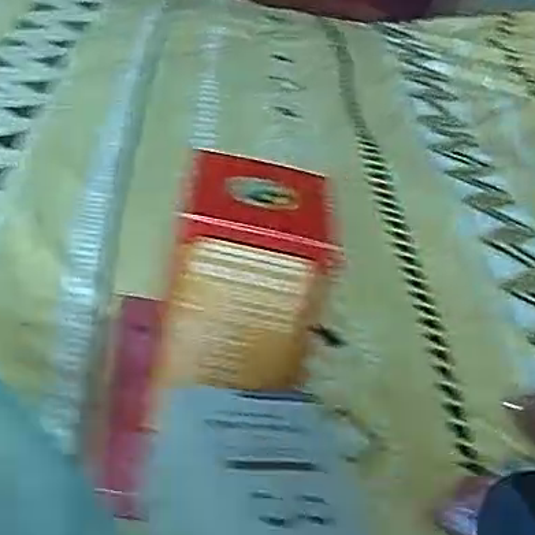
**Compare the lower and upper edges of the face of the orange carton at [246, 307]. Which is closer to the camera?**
upper

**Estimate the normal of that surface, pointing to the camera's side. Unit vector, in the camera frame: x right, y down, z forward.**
x=0.03, y=0.53, z=-0.85

